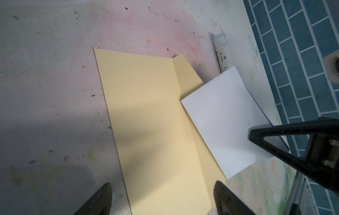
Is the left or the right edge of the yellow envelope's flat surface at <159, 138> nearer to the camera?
The left edge.
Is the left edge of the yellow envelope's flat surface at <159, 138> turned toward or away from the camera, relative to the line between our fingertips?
Toward.
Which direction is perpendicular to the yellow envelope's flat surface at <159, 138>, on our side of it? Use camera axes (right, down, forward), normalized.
[0.59, -0.26, -0.76]
